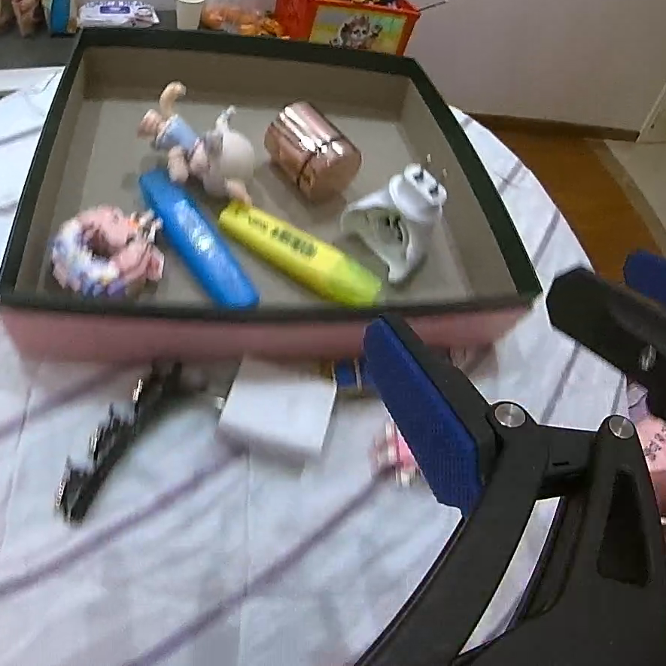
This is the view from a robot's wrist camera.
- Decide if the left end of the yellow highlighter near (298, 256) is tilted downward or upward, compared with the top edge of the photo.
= Upward
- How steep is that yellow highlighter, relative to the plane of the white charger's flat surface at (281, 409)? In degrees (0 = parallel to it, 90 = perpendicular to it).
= 1°
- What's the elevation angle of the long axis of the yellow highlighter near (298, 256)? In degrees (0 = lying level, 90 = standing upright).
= 3°
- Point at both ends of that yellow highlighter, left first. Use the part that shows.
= (220, 210) and (376, 302)
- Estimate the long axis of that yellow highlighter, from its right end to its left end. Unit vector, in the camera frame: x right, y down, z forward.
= (-0.85, -0.53, -0.01)
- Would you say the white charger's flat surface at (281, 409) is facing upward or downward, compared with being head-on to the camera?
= Upward
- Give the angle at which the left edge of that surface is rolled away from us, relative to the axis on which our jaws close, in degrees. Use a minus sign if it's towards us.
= -1
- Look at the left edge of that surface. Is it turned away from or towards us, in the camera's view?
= Towards us
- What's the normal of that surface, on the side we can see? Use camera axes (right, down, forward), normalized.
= (0.31, -0.47, -0.83)
